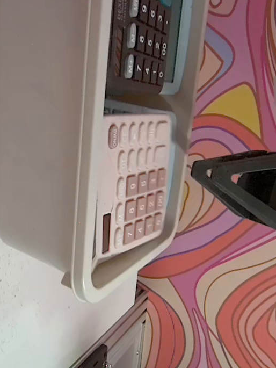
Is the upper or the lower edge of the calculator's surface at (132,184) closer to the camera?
Upper
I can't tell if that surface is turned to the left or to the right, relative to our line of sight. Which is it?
Right
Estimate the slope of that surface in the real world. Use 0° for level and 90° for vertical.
4 degrees
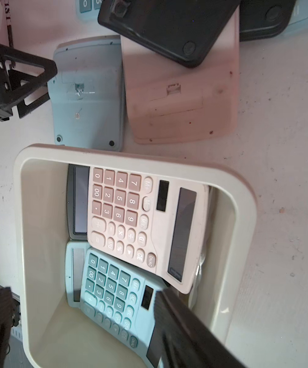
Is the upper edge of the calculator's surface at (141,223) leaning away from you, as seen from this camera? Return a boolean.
False
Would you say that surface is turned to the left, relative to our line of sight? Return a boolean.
True
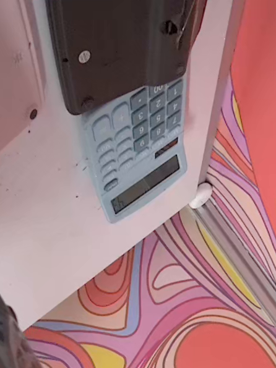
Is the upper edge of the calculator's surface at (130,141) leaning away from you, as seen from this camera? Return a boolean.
False
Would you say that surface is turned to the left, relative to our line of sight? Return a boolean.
False
